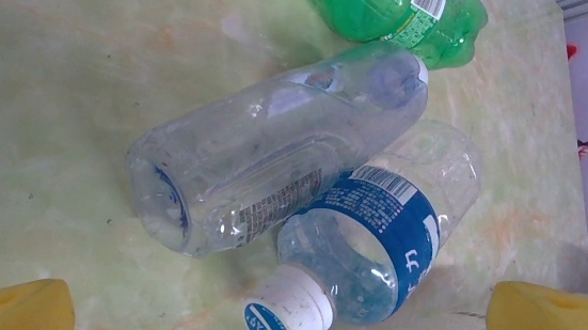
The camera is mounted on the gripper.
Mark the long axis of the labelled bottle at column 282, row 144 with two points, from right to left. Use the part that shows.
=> column 423, row 64 and column 143, row 224
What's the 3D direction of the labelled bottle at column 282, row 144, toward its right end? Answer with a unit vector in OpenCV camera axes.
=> (0.64, -0.41, 0.65)
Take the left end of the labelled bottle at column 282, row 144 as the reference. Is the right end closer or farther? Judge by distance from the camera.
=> Farther.
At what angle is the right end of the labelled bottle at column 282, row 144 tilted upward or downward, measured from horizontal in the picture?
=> Up by 30°.
